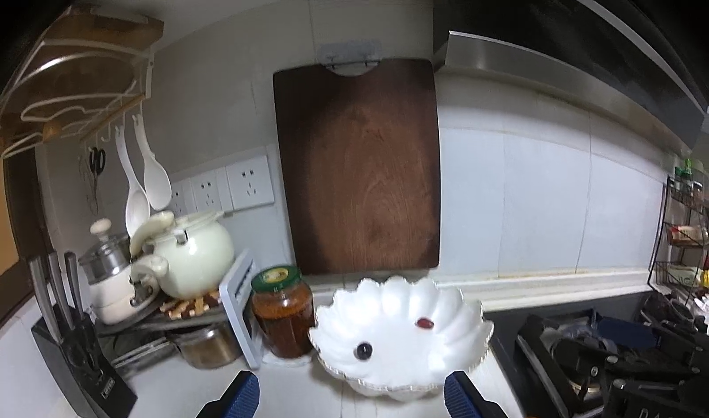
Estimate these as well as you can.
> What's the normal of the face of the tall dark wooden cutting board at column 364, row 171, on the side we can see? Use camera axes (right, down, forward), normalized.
[-0.02, 0.20, -0.98]
